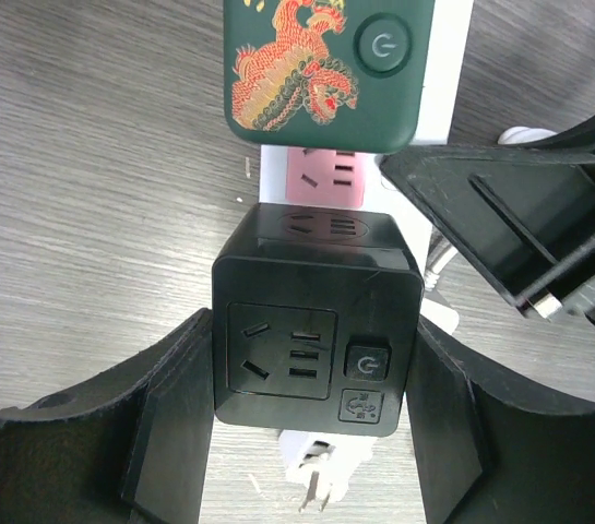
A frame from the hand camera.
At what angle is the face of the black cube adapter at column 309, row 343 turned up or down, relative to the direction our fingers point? up by 31 degrees
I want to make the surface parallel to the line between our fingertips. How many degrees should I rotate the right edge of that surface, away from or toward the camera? turn it away from the camera by 2 degrees
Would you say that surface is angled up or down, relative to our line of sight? down
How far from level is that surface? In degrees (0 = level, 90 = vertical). 17 degrees
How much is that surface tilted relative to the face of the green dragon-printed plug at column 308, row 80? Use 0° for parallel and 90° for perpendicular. 6 degrees
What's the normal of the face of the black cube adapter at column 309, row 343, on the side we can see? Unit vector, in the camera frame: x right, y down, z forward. [-0.07, 0.32, -0.94]
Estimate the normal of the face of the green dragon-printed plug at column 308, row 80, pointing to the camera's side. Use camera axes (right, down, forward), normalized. [-0.01, 0.40, -0.92]
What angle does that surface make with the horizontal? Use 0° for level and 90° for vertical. 12 degrees
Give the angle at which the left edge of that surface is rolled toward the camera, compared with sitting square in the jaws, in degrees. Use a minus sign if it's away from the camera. 2
